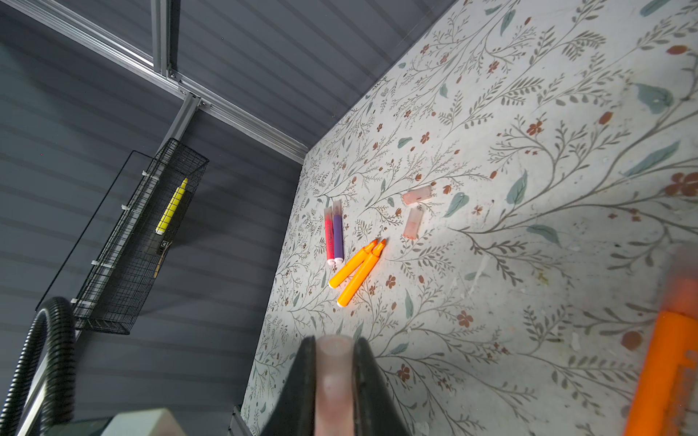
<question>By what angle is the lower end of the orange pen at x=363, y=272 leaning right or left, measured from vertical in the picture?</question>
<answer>35° left</answer>
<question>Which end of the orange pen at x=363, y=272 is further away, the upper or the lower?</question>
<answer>lower</answer>
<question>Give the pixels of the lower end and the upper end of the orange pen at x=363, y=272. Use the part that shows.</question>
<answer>x=339, y=305 and x=385, y=239</answer>
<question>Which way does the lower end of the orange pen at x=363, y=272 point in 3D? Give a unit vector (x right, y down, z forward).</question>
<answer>[-0.54, 0.81, 0.24]</answer>
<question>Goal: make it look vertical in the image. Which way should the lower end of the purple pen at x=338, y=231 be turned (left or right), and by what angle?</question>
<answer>turn it 3° left</answer>
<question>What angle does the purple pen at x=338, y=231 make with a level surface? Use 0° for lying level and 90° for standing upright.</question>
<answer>0°</answer>
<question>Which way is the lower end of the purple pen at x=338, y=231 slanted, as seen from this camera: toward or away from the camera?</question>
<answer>toward</answer>
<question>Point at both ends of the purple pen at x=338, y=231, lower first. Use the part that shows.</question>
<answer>x=339, y=263 and x=336, y=200</answer>
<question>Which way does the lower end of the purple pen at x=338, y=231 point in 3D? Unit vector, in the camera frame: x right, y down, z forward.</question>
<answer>[0.07, 0.76, -0.65]</answer>
